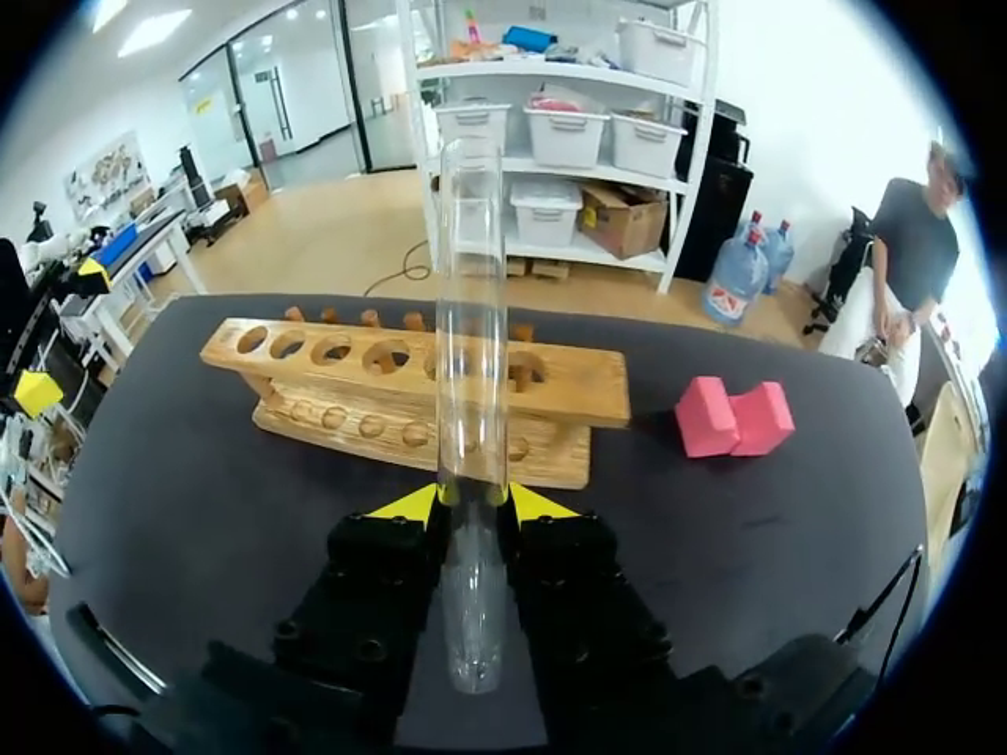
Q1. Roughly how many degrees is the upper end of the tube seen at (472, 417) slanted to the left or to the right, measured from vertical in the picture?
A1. 1° left.

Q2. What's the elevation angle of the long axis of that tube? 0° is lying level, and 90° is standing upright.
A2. 27°.

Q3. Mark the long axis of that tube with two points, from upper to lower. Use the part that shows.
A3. (471, 137) and (479, 692)

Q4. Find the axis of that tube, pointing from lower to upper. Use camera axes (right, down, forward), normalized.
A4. x=-0.03, y=-0.99, z=0.15

